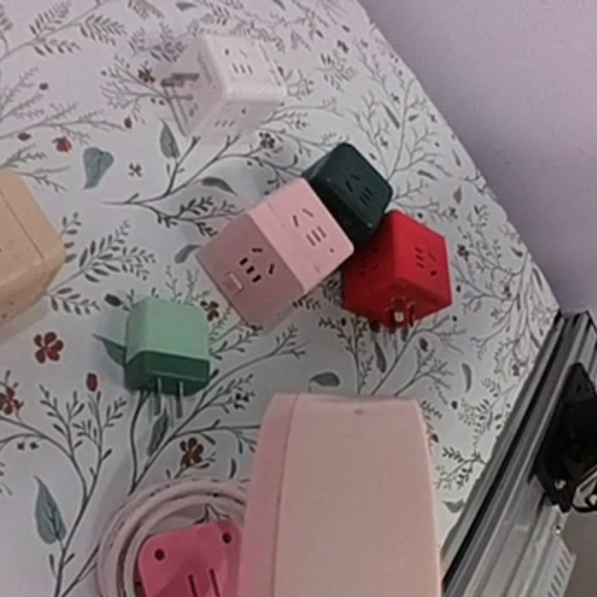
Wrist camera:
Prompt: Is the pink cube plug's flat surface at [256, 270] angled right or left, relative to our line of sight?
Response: left

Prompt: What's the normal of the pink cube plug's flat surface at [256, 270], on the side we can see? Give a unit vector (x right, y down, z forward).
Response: [-0.50, 0.48, -0.72]

